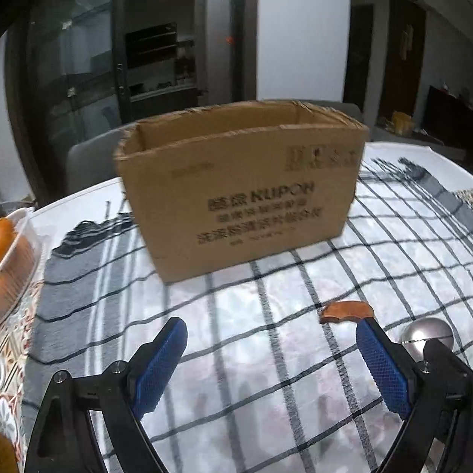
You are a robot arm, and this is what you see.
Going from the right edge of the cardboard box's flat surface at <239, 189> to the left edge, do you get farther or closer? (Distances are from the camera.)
Closer.
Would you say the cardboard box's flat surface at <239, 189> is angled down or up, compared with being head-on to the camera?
Down.
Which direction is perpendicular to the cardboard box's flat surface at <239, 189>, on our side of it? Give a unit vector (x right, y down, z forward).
(0.27, 0.64, -0.72)
